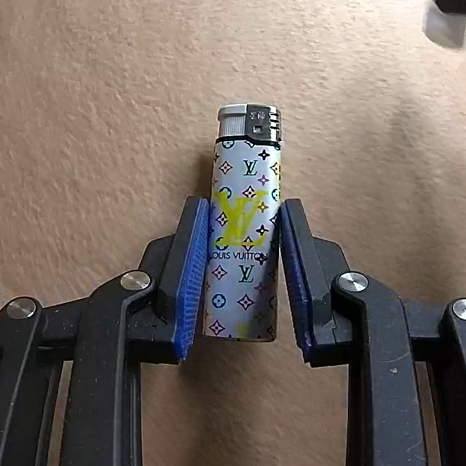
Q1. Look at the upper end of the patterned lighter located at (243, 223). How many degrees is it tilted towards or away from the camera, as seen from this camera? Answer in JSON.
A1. {"direction": "away", "degrees": 11}

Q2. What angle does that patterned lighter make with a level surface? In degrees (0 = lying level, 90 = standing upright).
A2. 1°

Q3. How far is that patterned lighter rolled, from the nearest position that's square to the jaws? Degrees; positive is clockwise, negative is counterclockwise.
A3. 3

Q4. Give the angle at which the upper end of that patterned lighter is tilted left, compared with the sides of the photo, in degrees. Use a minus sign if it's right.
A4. -2

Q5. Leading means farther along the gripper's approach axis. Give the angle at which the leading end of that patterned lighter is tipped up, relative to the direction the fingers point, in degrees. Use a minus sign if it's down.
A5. 47

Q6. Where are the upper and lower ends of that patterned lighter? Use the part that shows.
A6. (247, 104) and (239, 341)

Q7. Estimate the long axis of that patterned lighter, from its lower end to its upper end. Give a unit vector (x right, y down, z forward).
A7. [0.04, -0.99, 0.15]

